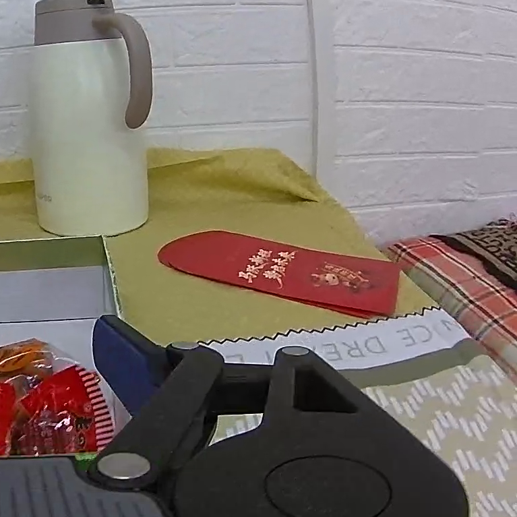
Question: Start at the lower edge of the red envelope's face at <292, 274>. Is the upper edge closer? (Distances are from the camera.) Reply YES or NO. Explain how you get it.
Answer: Normal (right, down, forward): (0.05, -0.90, -0.43)
Result: NO

